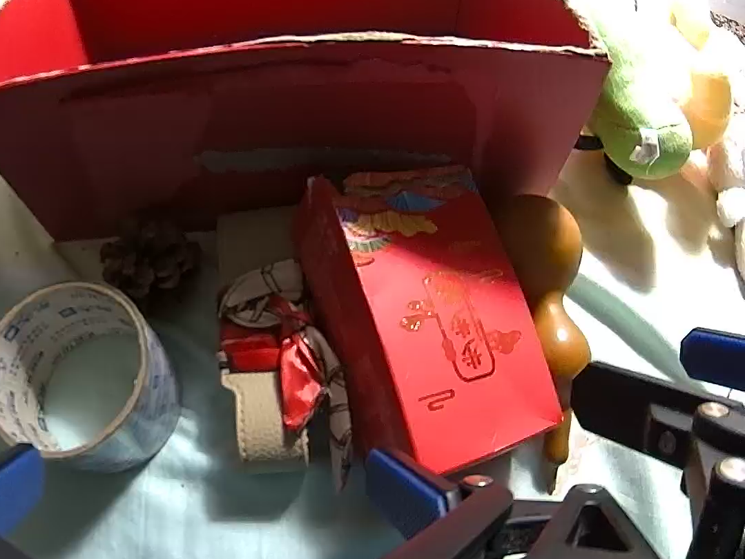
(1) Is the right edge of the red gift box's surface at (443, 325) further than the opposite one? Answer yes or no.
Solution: Yes
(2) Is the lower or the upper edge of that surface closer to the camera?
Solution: Lower
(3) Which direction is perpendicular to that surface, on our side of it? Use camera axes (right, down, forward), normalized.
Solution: [0.28, -0.40, -0.87]
